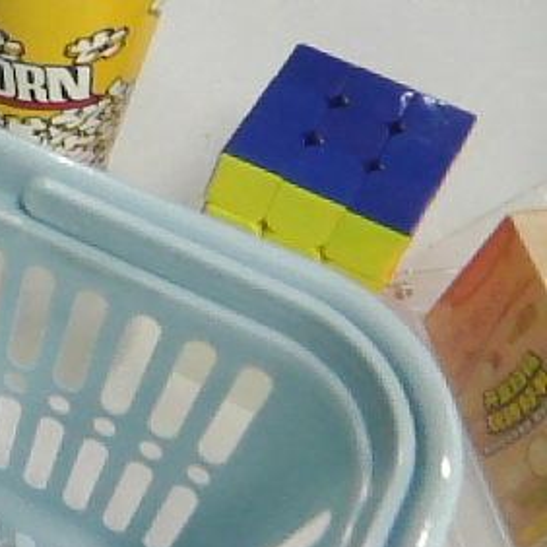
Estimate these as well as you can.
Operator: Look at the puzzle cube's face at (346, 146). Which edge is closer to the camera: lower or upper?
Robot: lower
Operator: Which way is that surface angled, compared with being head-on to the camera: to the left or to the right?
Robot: right
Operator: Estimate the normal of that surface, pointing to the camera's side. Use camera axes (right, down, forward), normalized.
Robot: (0.33, -0.58, -0.74)
